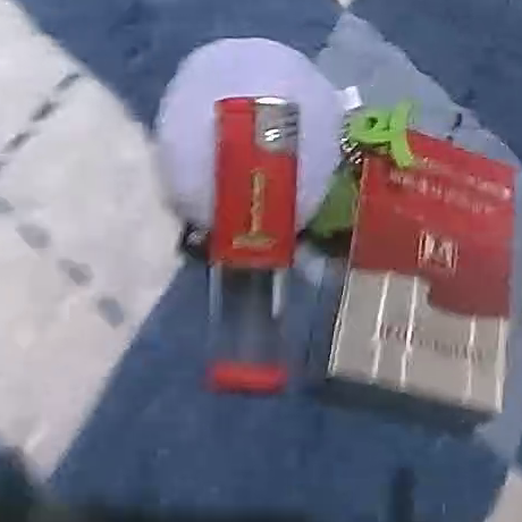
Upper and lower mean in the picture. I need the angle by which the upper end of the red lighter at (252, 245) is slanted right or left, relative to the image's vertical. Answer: right by 4°
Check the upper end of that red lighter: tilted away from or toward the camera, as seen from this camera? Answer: toward
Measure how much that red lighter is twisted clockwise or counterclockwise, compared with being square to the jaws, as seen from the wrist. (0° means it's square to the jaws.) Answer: clockwise by 3°
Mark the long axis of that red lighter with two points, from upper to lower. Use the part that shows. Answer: (262, 97) and (242, 392)
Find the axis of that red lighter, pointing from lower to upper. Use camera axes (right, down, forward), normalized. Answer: (0.06, -0.98, -0.18)
